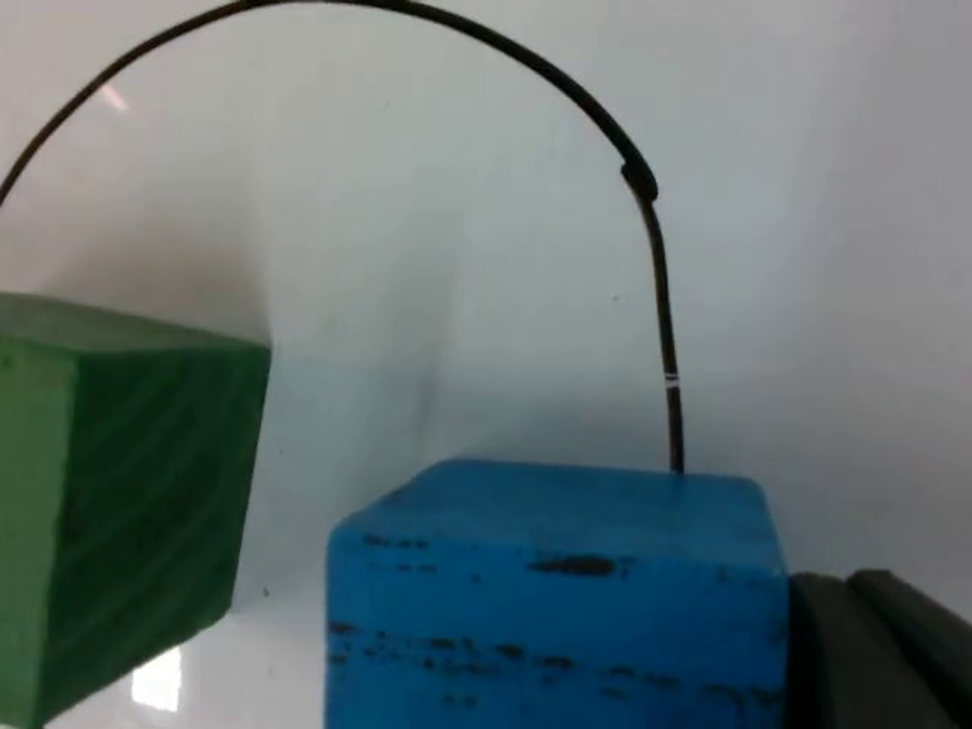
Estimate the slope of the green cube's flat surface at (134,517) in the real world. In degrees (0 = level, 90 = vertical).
89°.

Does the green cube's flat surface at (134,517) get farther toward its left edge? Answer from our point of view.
No.

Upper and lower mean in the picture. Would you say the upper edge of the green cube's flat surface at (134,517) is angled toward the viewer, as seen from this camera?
Yes.

